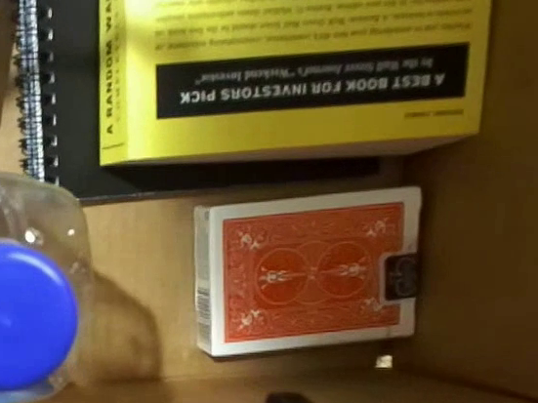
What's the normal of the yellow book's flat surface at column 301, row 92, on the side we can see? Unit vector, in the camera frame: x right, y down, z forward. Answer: x=0.44, y=-0.01, z=-0.90
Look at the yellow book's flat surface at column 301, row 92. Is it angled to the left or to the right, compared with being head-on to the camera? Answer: Right.
